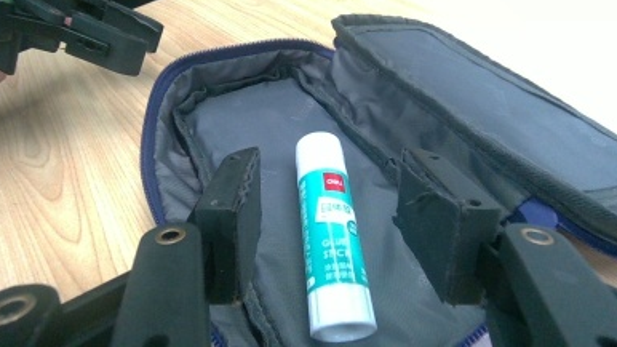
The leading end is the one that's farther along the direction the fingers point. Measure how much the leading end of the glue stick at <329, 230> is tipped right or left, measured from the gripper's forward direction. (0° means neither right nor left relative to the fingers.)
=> 5° left
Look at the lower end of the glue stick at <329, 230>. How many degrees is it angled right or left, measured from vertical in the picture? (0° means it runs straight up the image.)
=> 8° right
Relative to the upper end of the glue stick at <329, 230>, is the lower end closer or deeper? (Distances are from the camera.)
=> closer
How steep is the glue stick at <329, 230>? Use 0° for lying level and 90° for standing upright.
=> 1°
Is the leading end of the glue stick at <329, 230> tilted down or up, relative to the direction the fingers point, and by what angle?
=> 30° up
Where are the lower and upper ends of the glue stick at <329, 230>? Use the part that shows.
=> <345, 341> and <316, 132>
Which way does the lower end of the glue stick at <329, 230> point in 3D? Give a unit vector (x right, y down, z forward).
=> (0.08, 0.78, -0.63)
